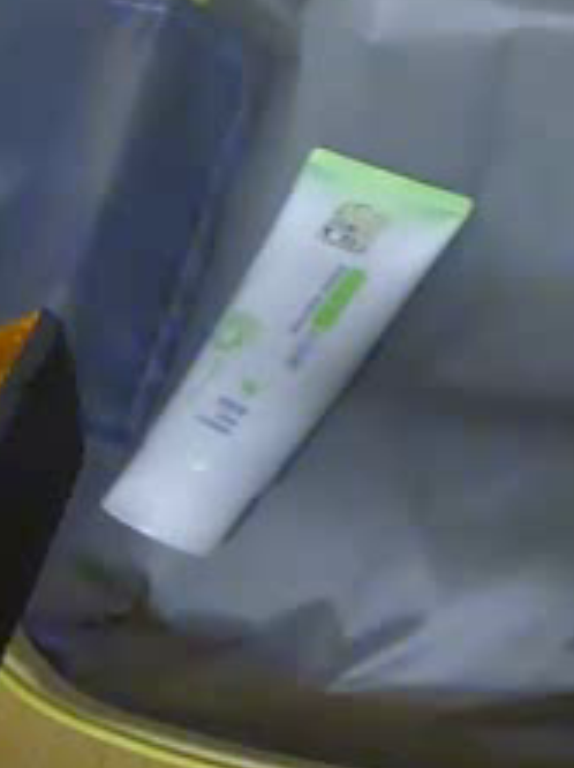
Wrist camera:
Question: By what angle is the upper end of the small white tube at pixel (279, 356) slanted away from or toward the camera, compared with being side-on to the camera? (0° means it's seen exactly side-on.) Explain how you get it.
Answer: Ends: upper (397, 167); lower (154, 540)
Axis, lower to upper (right, down, forward): (0.48, -0.87, -0.09)
Result: 4 degrees toward the camera

